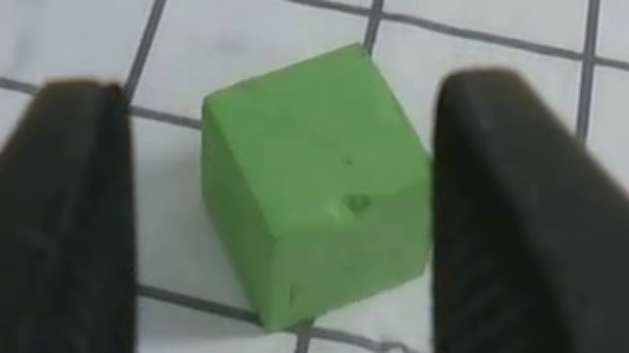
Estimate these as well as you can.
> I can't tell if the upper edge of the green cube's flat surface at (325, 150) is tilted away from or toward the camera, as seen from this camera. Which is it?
Away.
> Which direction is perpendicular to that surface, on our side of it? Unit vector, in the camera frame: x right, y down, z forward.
[0.08, -0.52, -0.85]
